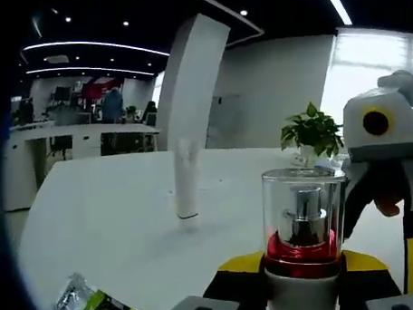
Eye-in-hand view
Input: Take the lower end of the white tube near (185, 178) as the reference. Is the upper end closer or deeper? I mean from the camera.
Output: closer
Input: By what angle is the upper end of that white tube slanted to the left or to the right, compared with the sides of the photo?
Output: 1° right
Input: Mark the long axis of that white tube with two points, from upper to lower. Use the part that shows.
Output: (187, 138) and (186, 218)
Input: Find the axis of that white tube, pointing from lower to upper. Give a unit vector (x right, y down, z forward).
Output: x=0.07, y=-0.99, z=-0.10
